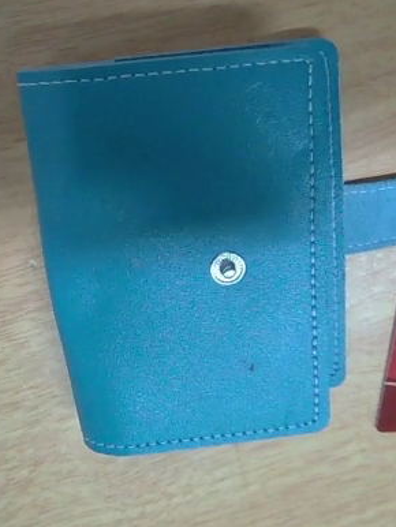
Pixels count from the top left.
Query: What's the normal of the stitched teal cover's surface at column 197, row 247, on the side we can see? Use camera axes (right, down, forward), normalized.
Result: (0.08, 0.35, -0.93)
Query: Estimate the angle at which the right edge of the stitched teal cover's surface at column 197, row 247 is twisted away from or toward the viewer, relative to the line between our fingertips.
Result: away by 5°
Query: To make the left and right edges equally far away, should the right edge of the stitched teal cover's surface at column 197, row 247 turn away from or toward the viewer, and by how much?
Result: turn it toward the viewer by 5°
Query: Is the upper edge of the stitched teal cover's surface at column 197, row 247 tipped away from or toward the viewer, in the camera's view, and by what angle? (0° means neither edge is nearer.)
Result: toward by 19°
